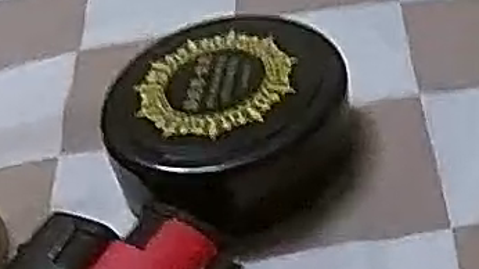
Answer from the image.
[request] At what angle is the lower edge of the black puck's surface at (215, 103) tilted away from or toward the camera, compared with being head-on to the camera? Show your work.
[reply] Normal (right, down, forward): [-0.18, -0.71, -0.68]
Result: 49° toward the camera
